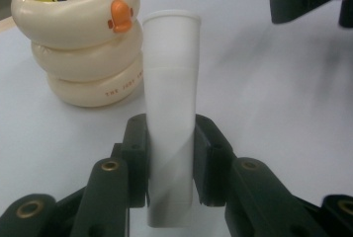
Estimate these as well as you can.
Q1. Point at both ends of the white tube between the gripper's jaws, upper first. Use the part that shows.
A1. 170,10 and 170,227

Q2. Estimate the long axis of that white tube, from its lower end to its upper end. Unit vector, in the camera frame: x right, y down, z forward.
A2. [0.01, -0.98, -0.19]

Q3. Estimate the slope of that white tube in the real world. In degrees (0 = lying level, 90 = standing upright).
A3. 51°

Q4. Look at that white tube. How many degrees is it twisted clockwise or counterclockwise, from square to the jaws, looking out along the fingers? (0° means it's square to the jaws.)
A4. counterclockwise by 1°

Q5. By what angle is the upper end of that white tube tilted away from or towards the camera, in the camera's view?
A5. towards by 14°

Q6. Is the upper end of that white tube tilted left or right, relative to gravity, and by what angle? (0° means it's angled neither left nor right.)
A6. left by 3°

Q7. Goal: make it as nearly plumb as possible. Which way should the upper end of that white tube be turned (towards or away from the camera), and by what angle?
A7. turn it towards the camera by 39°

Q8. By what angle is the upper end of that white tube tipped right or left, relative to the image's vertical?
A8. 0°

